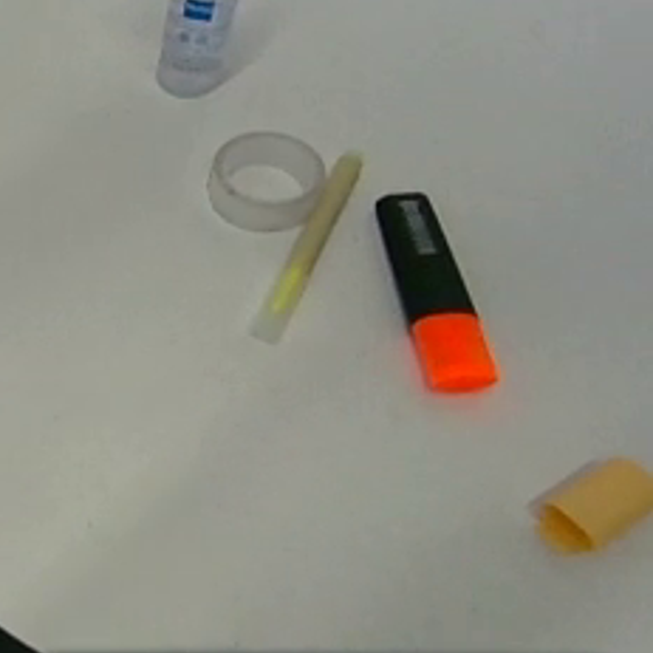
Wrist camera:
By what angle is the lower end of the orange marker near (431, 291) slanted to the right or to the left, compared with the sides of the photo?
To the right by 19 degrees
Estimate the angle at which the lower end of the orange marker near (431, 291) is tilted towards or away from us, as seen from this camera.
Towards us by 31 degrees
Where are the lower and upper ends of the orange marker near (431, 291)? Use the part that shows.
(465, 392) and (397, 193)
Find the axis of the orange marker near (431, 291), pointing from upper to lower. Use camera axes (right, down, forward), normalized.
(0.21, 0.84, -0.50)
